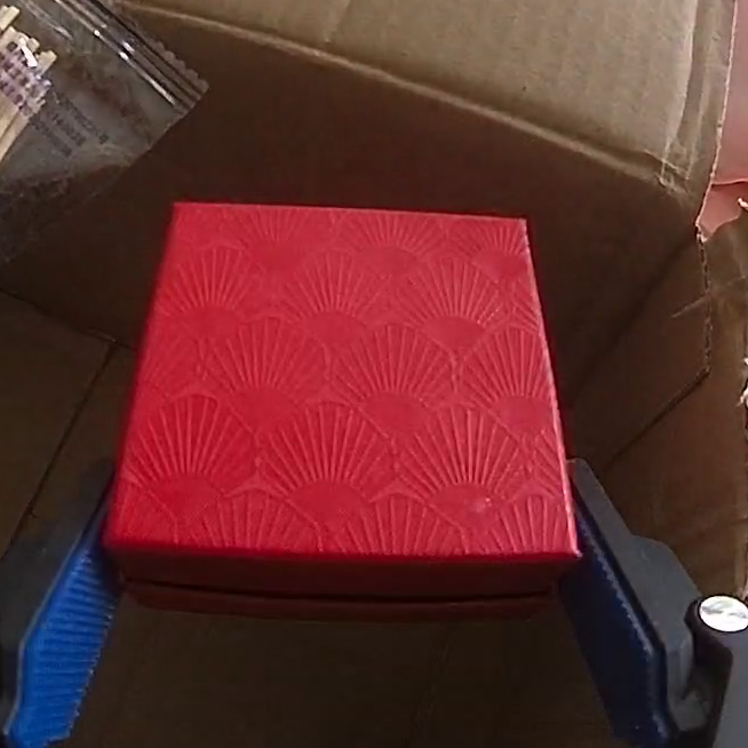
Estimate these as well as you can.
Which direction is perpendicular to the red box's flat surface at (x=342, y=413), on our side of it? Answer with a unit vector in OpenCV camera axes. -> x=0.08, y=-0.51, z=-0.86
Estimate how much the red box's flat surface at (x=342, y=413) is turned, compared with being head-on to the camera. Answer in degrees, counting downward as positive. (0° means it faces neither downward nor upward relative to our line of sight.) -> -27
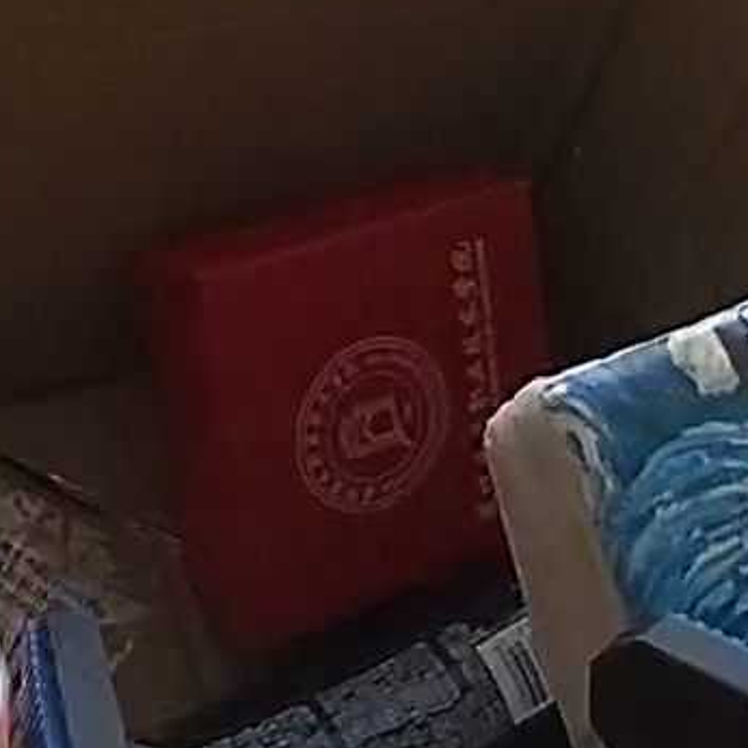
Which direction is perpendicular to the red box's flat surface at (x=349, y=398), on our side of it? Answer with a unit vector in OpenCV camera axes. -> x=0.48, y=0.17, z=-0.86
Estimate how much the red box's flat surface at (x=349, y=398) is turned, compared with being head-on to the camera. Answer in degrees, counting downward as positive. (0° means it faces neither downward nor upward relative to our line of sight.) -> 12
